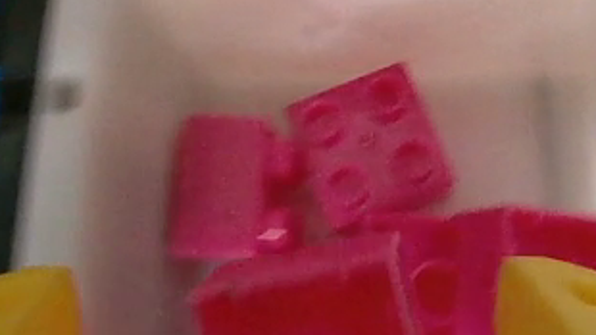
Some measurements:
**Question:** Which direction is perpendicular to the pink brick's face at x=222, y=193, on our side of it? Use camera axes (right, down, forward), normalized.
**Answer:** x=-0.11, y=-0.22, z=-0.97

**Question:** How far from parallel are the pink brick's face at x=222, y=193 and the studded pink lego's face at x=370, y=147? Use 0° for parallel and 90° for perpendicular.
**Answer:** 3°.

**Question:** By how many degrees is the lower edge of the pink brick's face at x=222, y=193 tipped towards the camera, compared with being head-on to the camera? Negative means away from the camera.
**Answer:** 11

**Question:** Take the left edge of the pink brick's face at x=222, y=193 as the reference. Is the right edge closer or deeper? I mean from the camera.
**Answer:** Closer.

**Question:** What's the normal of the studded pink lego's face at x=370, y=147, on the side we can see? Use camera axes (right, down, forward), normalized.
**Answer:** x=-0.10, y=-0.16, z=-0.98

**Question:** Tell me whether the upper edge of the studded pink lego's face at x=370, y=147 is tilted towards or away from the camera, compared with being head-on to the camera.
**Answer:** Away.

